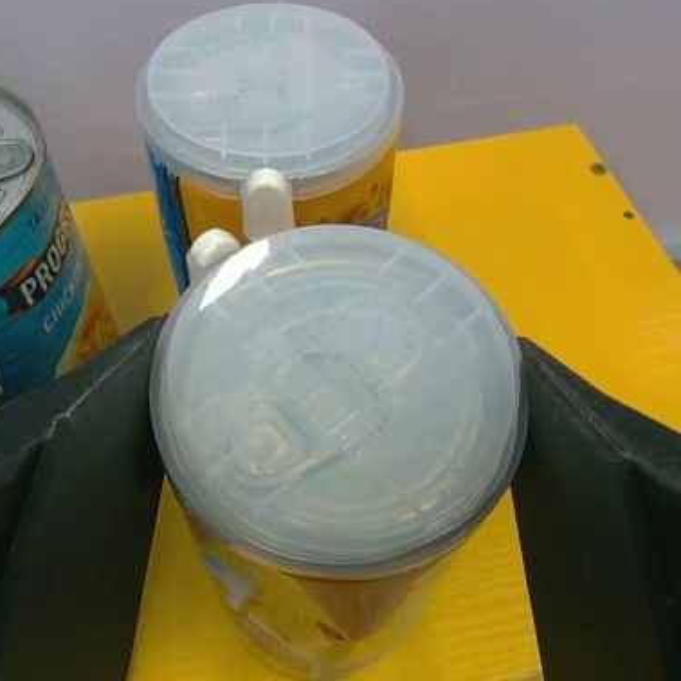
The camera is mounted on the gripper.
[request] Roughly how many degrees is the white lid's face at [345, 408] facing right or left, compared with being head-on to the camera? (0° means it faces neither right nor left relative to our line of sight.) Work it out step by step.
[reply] Normal (right, down, forward): [0.04, -0.45, -0.89]
Result: Right by 3°.
